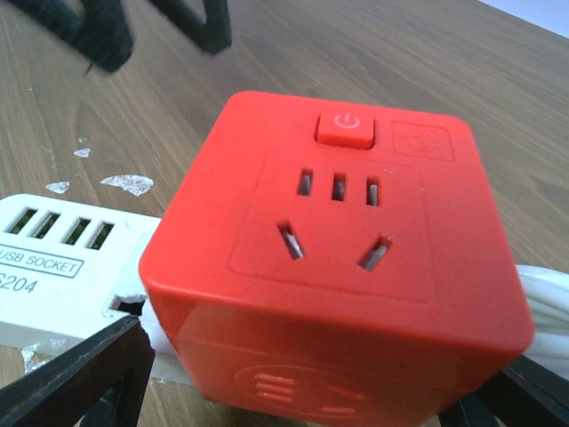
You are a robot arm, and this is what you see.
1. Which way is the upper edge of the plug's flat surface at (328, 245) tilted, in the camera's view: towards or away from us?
Away.
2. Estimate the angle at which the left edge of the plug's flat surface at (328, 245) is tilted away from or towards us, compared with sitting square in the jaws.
3° towards.
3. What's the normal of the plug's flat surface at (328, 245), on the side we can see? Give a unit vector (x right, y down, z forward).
(0.03, -0.63, -0.77)
